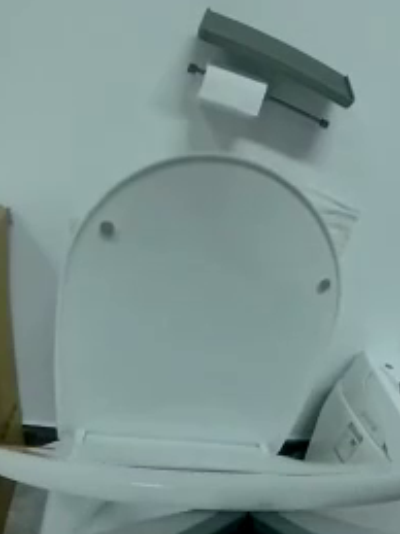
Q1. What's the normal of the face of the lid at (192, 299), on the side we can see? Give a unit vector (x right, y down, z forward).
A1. [0.13, 0.20, -0.97]

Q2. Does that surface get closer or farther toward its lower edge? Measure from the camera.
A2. farther

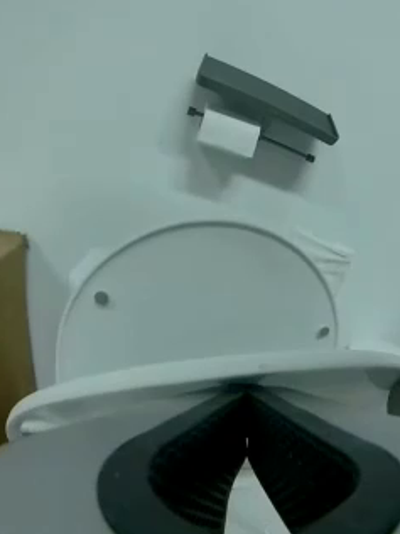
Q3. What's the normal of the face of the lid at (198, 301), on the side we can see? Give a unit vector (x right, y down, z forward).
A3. [0.13, 0.25, -0.96]

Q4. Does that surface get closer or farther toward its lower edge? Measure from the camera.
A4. farther

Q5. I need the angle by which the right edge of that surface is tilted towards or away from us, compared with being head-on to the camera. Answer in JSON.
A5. {"direction": "away", "degrees": 8}

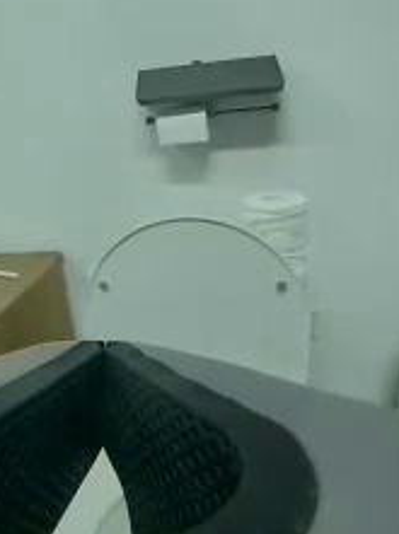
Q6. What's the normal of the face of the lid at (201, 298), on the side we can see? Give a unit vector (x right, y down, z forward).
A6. [-0.10, 0.29, -0.95]

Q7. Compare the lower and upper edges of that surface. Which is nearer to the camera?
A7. upper

